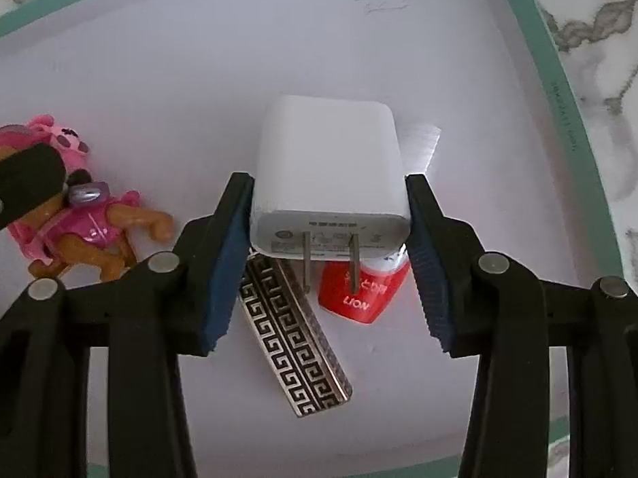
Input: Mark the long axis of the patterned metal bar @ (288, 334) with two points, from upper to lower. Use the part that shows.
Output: (251, 255) and (329, 410)
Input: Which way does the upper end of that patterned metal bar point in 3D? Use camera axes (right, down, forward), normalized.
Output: (-0.42, -0.91, -0.01)
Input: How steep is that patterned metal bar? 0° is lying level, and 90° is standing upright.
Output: 1°.
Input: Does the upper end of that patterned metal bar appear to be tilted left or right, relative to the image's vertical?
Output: Left.
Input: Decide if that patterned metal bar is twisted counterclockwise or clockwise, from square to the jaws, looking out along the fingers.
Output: Counterclockwise.
